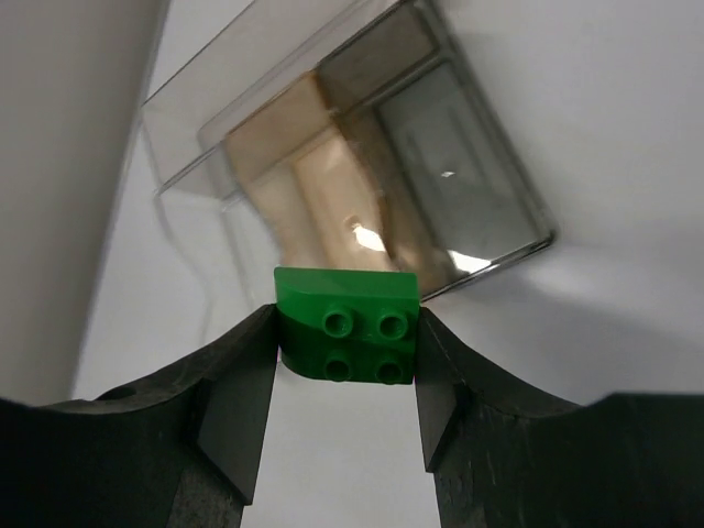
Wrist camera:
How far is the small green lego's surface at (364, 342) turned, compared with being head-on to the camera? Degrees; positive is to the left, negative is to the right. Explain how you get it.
Normal (right, down, forward): (-0.09, 0.35, -0.93)
Result: 4
